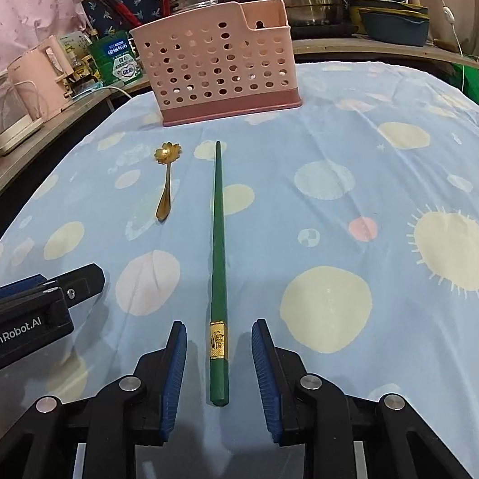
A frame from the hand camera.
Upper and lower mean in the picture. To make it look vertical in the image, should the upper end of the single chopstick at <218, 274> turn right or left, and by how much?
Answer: 0 degrees
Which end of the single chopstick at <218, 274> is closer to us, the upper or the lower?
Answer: The lower end
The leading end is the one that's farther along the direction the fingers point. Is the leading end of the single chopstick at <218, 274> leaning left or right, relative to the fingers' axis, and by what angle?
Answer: 0 degrees
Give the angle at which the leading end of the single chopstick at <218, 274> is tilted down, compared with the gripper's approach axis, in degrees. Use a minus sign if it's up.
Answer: -33
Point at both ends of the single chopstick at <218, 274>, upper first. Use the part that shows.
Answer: <218, 141> and <219, 407>
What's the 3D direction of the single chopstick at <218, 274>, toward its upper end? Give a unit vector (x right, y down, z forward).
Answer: [-0.05, -0.69, 0.72]
